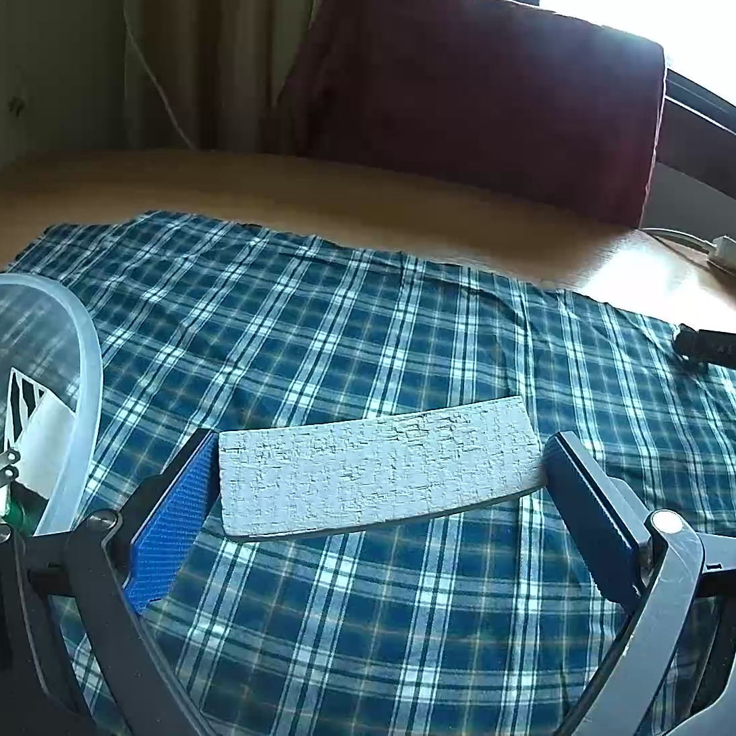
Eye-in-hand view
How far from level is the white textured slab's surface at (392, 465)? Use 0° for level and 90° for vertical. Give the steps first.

Normal (right, down, forward): (0.01, -0.55, -0.84)
Up: (0.11, -0.66, -0.74)
Result: 10°

